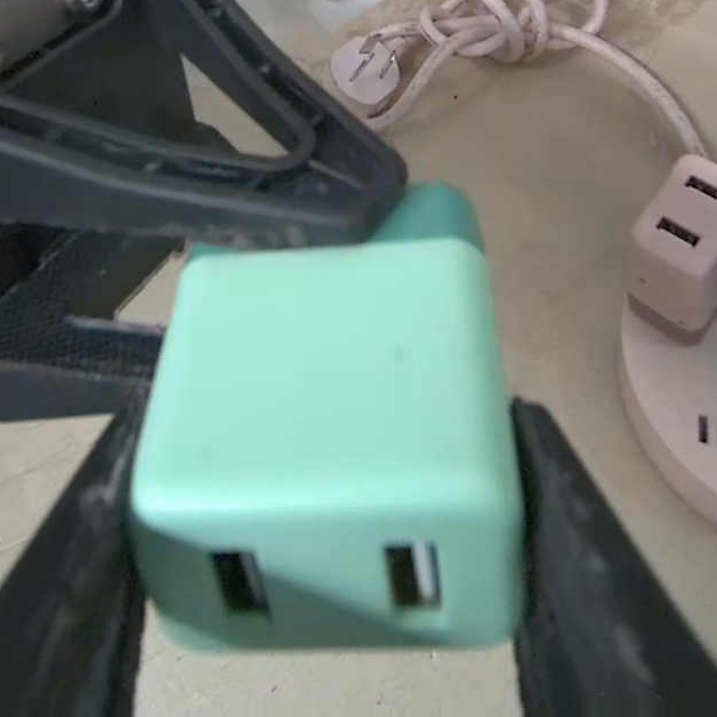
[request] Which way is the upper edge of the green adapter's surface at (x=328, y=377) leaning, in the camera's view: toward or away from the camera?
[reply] Away.
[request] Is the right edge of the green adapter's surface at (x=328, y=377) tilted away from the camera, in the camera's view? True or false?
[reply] False.
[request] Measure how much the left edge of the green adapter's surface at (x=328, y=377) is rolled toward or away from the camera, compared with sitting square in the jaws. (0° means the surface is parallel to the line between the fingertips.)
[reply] Away by 8 deg.
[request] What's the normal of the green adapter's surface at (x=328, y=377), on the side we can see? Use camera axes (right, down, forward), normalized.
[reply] (-0.11, -0.58, -0.81)
